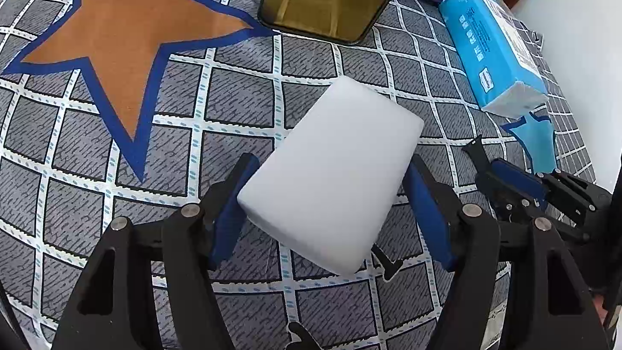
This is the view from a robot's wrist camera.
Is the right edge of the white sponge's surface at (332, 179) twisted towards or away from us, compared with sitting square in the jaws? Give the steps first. Normal (right, down, forward): (0.13, -0.36, -0.92)
Line between the fingertips: (1.00, 0.01, -0.06)
Result: Away
